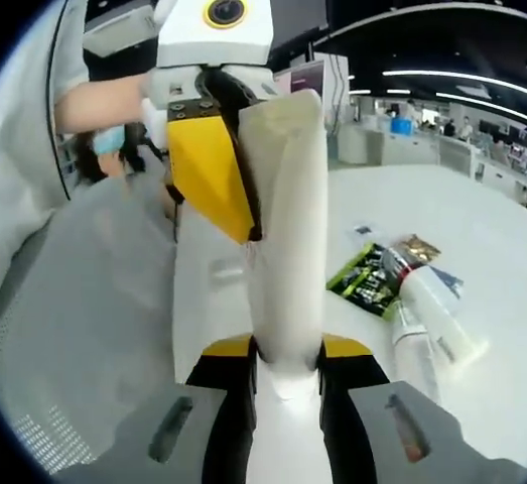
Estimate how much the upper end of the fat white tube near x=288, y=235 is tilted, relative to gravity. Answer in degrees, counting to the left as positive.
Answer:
-4
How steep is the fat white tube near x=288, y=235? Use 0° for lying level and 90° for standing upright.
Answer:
74 degrees
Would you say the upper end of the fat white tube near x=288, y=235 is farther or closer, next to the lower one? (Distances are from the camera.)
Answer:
Closer
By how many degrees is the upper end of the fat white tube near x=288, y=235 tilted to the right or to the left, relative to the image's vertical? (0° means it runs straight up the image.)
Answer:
0 degrees
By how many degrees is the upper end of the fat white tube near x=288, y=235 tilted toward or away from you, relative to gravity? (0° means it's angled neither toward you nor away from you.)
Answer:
16 degrees away
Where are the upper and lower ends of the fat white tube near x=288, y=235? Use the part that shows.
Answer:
x=288, y=89 and x=289, y=381
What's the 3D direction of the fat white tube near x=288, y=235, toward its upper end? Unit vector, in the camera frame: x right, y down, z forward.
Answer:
x=-0.04, y=-0.95, z=-0.30
